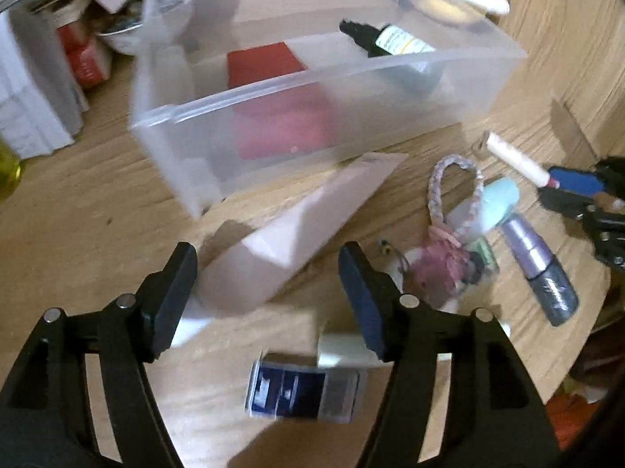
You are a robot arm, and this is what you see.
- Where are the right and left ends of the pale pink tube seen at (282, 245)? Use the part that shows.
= (395, 144) and (162, 336)
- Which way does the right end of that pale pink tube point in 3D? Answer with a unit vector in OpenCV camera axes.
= x=0.72, y=-0.63, z=0.28
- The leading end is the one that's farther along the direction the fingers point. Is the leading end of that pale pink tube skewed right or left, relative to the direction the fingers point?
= right
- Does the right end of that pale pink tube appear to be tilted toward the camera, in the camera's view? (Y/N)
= N
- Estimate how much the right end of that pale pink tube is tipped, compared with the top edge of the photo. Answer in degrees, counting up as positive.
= 39
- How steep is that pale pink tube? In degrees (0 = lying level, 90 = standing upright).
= 1°
